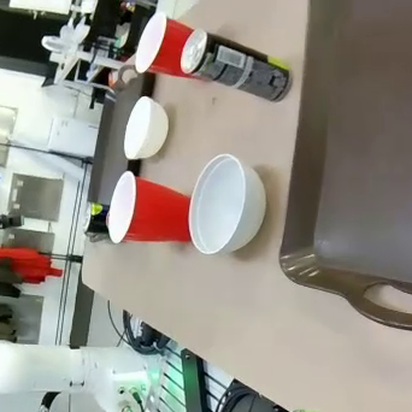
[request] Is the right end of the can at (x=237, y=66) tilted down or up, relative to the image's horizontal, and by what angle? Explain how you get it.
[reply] Ends: right (x=289, y=88); left (x=183, y=47)
Result: 21° down
